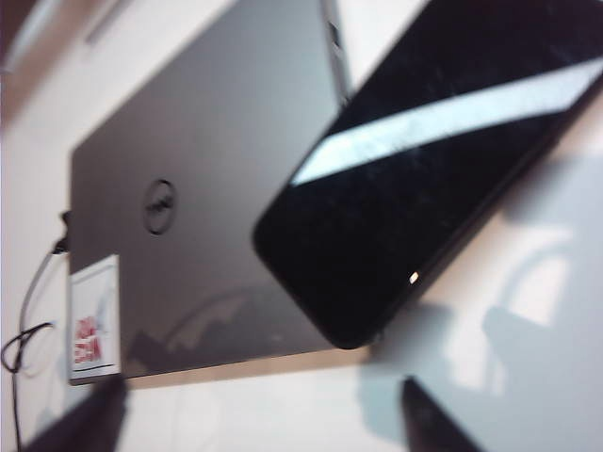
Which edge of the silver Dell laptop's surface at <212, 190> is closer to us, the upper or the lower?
Lower.
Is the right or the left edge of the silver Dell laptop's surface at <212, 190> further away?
Left.
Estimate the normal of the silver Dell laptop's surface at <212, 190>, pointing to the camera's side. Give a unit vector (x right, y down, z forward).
x=-0.66, y=-0.12, z=-0.74
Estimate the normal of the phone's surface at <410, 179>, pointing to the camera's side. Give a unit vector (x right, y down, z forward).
x=-0.52, y=-0.19, z=-0.83
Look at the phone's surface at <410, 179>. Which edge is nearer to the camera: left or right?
Right.
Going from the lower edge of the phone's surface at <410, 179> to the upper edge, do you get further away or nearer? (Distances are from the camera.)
Further away.
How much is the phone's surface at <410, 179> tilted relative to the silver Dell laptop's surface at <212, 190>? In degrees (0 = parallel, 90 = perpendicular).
10 degrees.
